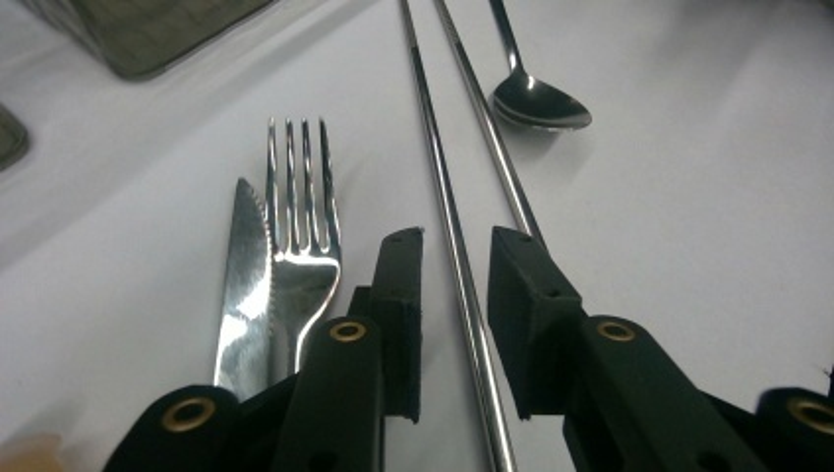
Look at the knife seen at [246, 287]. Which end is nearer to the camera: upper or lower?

The lower end

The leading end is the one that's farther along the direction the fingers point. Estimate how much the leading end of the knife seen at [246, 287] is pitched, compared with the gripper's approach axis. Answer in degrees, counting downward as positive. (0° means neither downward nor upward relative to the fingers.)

-46

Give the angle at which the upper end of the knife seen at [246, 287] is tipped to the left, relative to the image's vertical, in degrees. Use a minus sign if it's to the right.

-3

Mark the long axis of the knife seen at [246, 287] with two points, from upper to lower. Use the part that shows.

[252, 180] and [241, 400]

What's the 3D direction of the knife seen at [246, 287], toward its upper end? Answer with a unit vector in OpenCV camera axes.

[-0.12, -0.89, 0.44]

